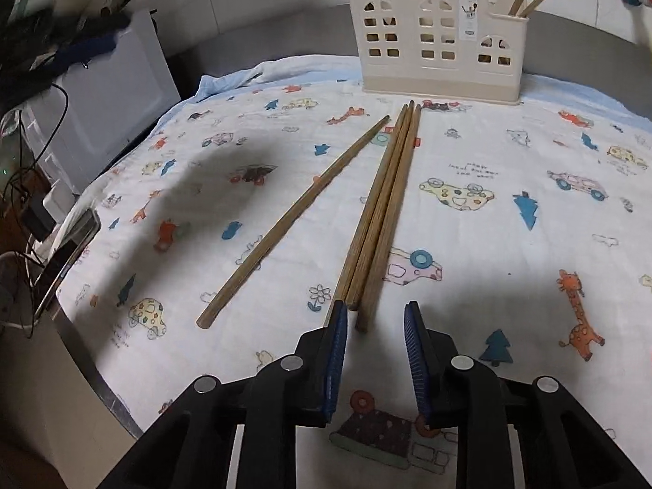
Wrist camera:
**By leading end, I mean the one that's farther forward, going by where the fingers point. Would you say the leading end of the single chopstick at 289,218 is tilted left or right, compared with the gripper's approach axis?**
Right.

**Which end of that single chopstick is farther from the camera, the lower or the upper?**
The upper end.

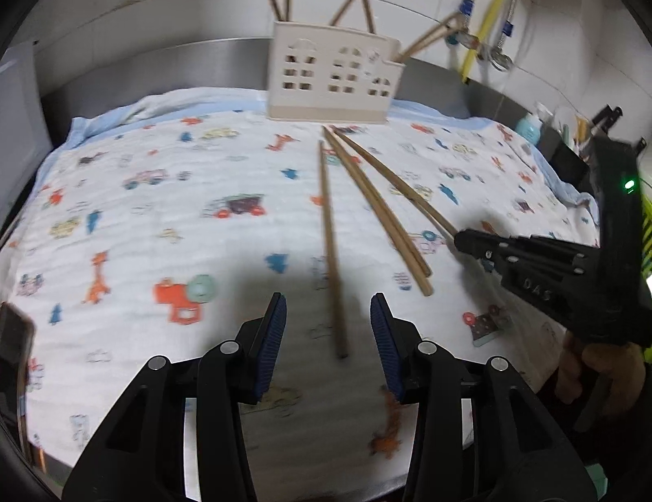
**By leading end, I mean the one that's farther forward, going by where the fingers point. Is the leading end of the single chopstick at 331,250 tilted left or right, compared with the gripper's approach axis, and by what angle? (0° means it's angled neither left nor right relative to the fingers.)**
5° left.

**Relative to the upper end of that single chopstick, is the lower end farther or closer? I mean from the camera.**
Closer.

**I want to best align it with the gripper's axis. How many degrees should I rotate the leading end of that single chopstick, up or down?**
Turn it 34° down.

